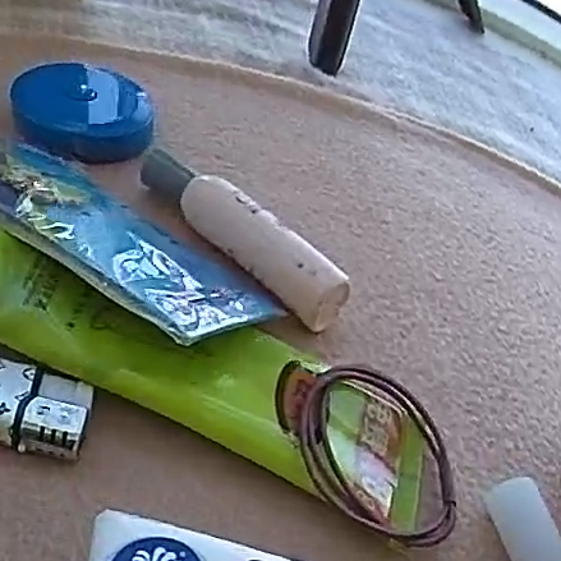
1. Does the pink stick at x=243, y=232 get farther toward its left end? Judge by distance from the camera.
Yes.
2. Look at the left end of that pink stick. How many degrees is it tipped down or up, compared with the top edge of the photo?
Up by 39°.
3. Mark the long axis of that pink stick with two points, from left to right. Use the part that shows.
x=143, y=156 and x=337, y=316
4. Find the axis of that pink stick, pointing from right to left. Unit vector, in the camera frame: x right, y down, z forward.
x=-0.72, y=-0.59, z=0.37
